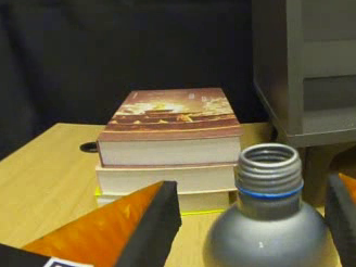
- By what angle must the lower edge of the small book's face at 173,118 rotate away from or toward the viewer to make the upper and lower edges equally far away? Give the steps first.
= Normal (right, down, forward): x=-0.06, y=-0.91, z=-0.40
Result: Turn it 69 degrees away from the viewer
